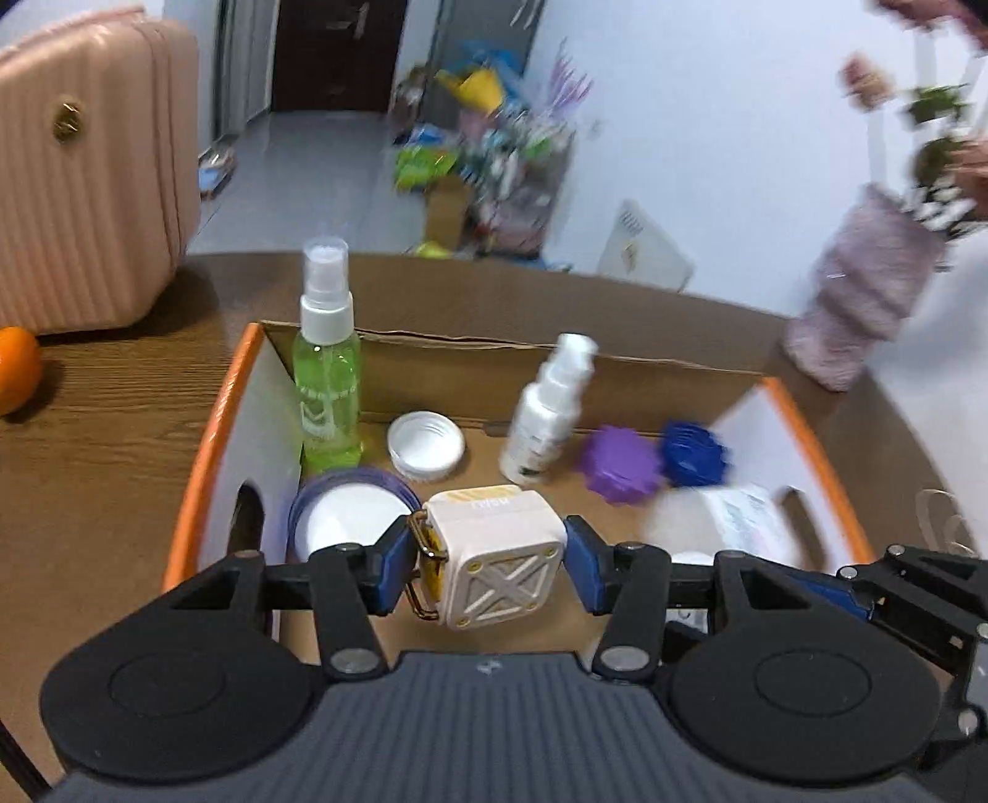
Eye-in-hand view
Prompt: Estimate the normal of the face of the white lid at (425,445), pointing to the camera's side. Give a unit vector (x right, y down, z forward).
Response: [0.18, -0.59, -0.79]

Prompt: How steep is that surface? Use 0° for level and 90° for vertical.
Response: 8 degrees

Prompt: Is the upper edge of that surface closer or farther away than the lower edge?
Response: Farther away

